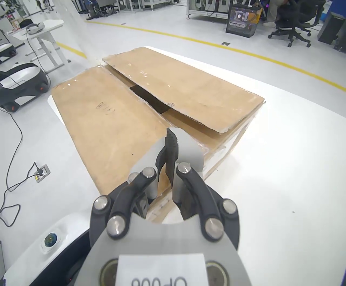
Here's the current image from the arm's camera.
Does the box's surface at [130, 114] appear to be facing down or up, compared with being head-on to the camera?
up
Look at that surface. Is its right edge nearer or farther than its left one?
nearer
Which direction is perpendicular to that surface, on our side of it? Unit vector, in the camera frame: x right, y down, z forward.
[-0.09, -0.50, -0.86]
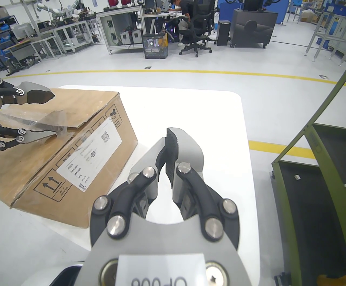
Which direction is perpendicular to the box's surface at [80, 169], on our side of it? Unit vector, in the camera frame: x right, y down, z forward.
[0.95, 0.20, -0.25]
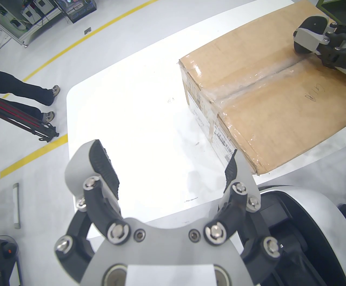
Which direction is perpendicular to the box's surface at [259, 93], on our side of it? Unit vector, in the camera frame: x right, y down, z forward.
[-0.20, -0.28, -0.94]
